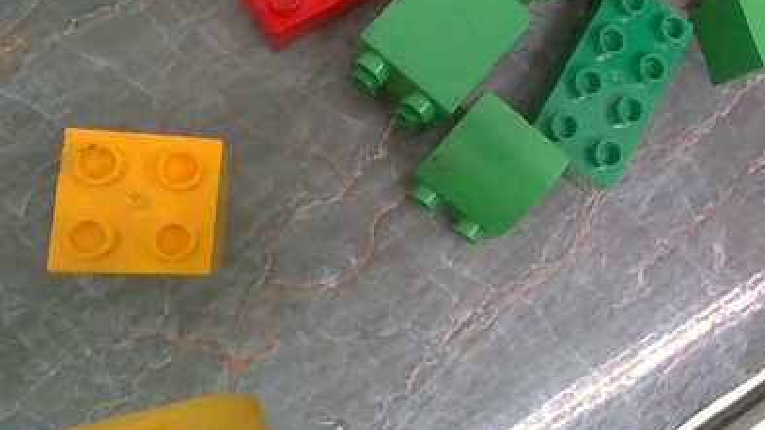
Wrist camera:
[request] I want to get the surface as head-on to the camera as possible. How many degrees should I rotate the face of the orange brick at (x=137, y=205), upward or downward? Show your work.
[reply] Normal (right, down, forward): [0.10, -0.01, -0.99]
Result: turn it downward by 1 degree
